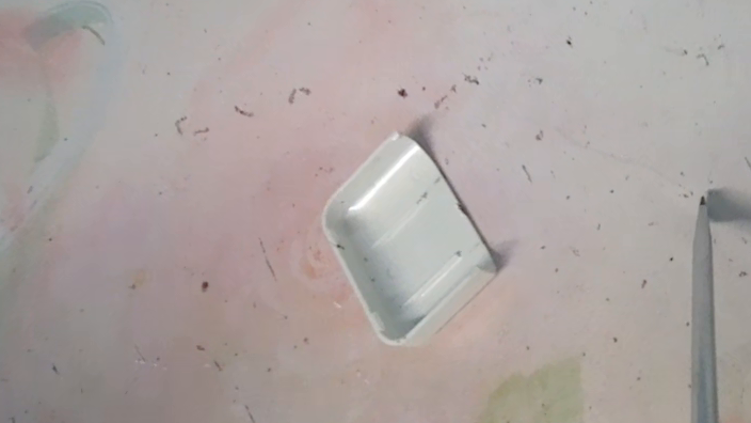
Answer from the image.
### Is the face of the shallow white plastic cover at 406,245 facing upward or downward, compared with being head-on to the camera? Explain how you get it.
Normal (right, down, forward): [-0.61, -0.30, -0.74]
Result: up

